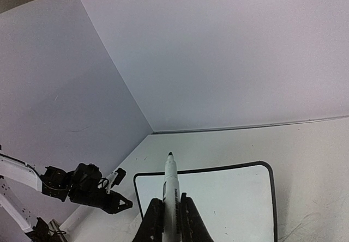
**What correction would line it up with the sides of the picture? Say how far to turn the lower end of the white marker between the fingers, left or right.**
0 degrees

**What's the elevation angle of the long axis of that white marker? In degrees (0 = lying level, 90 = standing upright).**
6 degrees

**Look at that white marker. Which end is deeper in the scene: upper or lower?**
Upper

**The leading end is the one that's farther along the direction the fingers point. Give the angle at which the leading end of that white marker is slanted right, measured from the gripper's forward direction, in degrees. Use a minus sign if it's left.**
0

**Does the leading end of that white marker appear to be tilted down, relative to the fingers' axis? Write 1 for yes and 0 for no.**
1

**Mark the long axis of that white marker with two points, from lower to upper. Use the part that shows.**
column 171, row 241 and column 171, row 152

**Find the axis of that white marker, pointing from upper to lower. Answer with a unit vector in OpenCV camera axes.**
[0.02, 0.31, -0.95]

